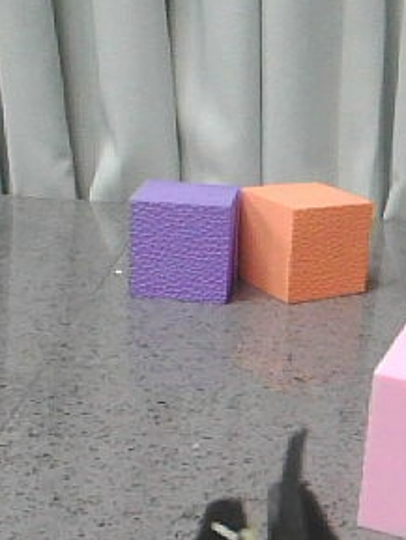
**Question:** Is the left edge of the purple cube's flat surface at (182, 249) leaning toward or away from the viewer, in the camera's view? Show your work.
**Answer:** Normal (right, down, forward): x=-0.14, y=0.29, z=-0.95
Result: away

